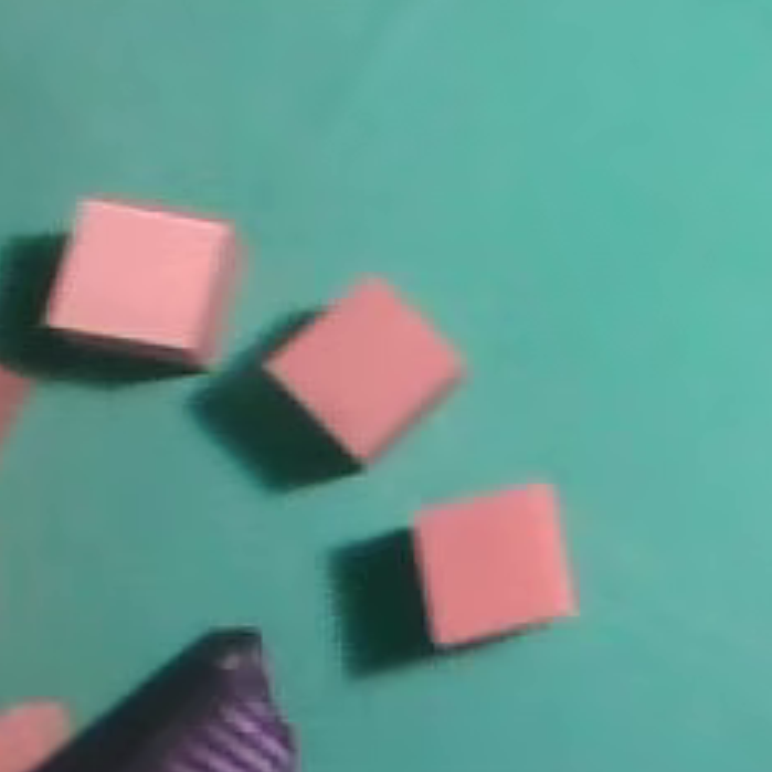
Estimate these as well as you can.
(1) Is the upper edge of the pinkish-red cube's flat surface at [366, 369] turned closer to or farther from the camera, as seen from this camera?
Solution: farther
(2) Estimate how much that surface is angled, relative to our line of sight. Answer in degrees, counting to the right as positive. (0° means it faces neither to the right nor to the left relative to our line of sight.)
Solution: -2
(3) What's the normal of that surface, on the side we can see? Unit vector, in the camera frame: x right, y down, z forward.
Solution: (-0.02, -0.15, -0.99)
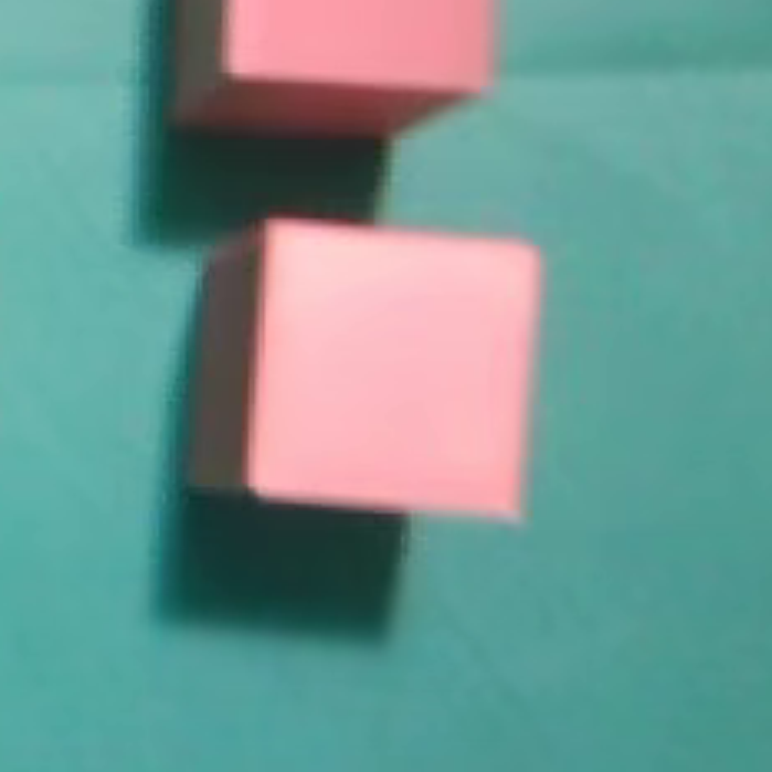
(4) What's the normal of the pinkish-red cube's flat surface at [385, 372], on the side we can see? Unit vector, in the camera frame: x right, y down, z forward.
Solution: (0.33, -0.01, -0.94)
